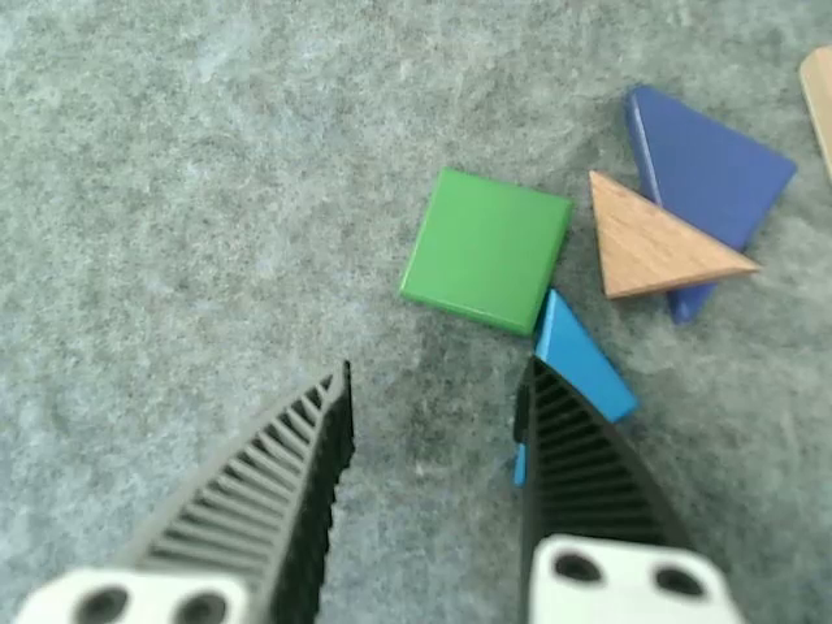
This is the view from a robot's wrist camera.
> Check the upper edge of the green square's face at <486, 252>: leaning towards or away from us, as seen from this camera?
away from us
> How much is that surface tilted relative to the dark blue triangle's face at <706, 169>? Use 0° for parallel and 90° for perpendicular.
1 degree
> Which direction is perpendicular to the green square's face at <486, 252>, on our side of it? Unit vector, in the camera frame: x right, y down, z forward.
x=-0.10, y=-0.16, z=-0.98
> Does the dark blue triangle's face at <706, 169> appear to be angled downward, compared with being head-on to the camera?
no
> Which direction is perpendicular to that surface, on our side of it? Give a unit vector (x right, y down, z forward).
x=-0.08, y=-0.16, z=-0.98
